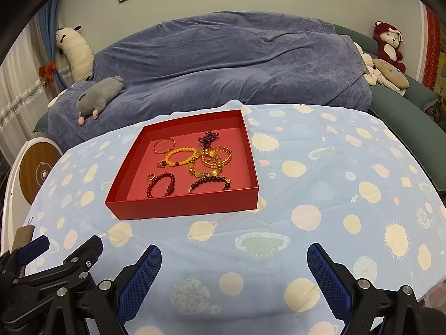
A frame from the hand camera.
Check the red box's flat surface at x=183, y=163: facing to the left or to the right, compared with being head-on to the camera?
to the left
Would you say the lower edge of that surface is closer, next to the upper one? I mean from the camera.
yes
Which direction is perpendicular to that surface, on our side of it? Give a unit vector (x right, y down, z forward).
x=-0.12, y=-0.73, z=-0.68
